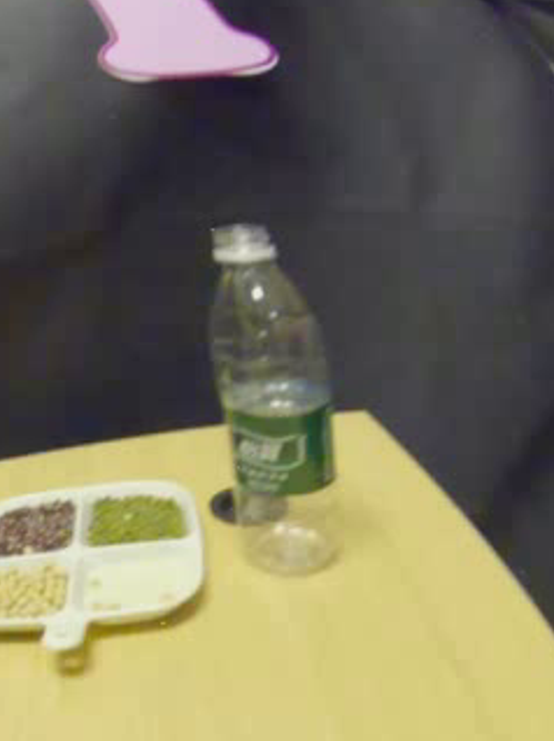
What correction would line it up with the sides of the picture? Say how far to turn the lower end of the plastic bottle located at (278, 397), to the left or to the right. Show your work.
Ends: lower (291, 574); upper (242, 225)
Result: Turn it left by 8 degrees

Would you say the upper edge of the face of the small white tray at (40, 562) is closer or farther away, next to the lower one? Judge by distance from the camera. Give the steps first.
Normal (right, down, forward): x=-0.03, y=-0.90, z=-0.44
Result: Farther away

